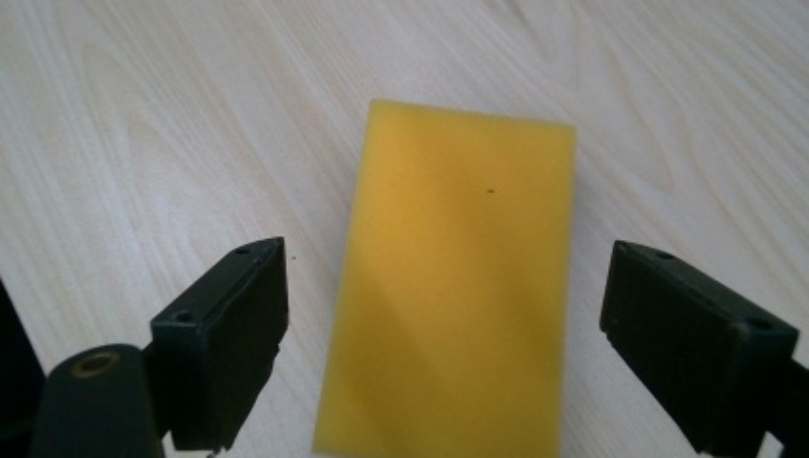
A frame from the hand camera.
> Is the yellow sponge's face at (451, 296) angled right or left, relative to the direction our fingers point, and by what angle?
0 degrees
